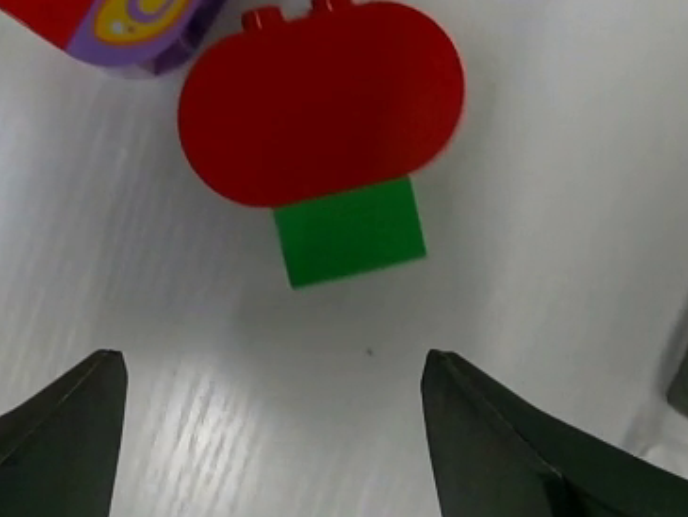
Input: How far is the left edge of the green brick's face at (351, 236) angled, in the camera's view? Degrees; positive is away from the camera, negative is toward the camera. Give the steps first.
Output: Normal (right, down, forward): [0.09, 0.18, -0.98]
Result: -6
